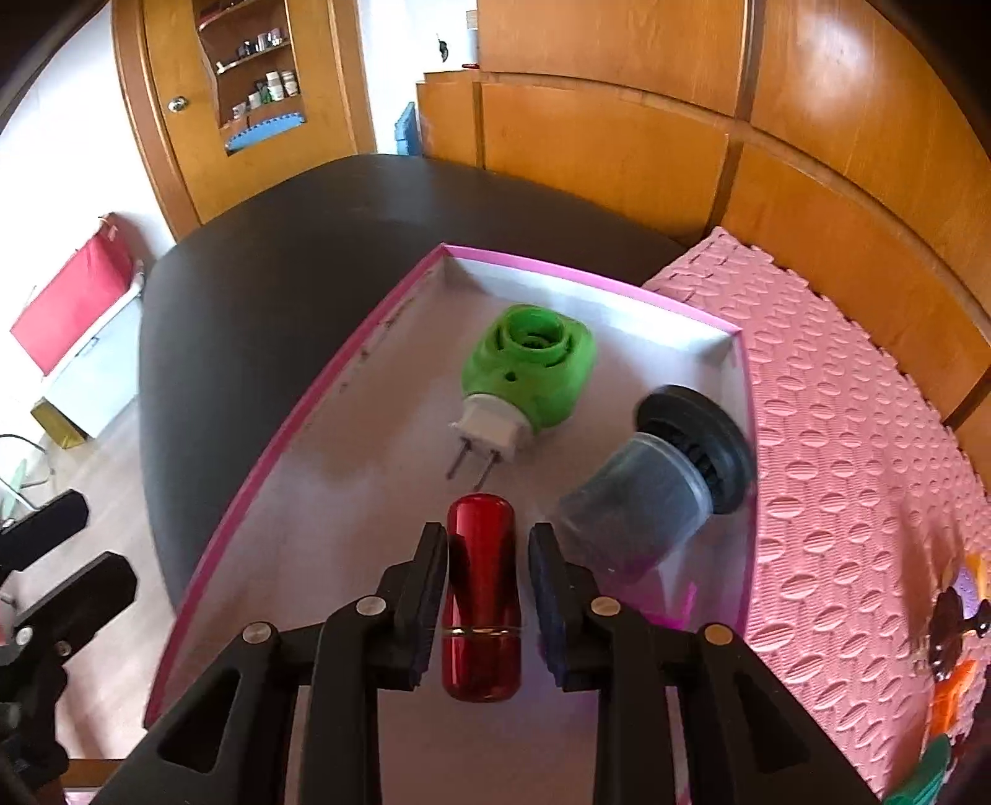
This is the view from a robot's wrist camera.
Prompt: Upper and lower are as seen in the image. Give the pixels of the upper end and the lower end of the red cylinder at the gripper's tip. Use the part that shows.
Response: <484, 493> and <476, 702>

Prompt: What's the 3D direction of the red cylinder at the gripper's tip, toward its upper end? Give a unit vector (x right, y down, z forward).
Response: (0.02, -0.87, 0.48)

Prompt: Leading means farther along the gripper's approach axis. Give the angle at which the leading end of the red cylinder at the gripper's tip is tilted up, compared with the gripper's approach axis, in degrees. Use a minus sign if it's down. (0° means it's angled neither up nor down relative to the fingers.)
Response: 51

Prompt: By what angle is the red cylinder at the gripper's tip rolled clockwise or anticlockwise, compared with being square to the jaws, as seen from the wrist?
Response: Clockwise by 2°

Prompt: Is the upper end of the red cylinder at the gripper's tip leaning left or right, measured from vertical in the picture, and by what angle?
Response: Right by 2°

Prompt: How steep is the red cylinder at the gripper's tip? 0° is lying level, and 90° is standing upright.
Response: 9°

